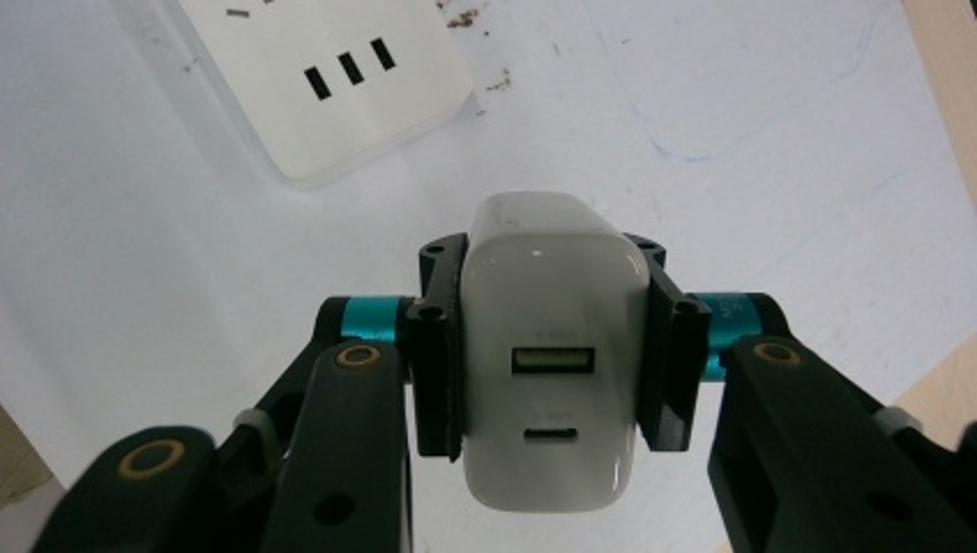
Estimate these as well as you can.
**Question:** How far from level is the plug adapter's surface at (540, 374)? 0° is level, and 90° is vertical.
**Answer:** 21 degrees

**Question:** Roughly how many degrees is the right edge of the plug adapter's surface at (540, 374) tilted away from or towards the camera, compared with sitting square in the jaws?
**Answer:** 1 degree towards

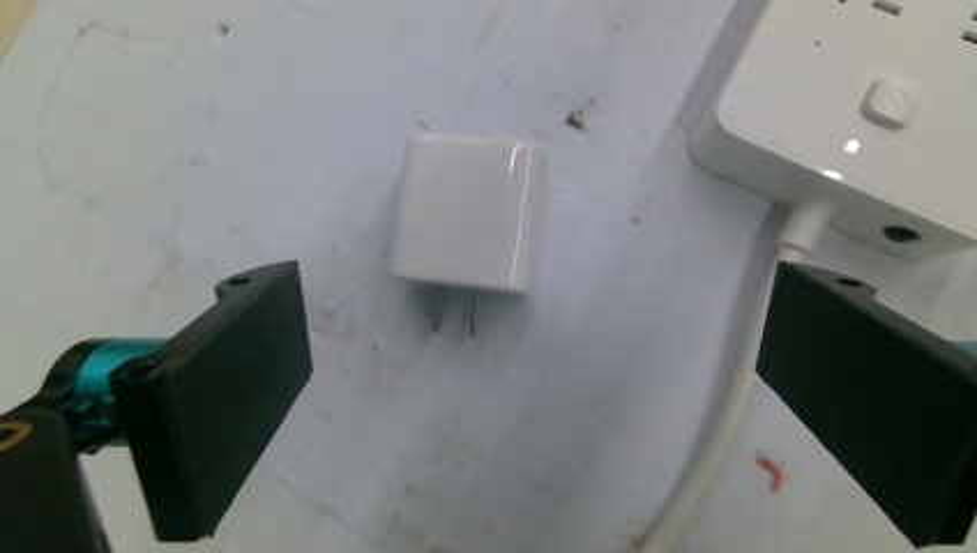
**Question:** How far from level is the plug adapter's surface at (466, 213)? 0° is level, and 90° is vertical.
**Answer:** 3 degrees

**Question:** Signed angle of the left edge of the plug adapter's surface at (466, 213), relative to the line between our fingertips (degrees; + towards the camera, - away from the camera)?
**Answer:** -8

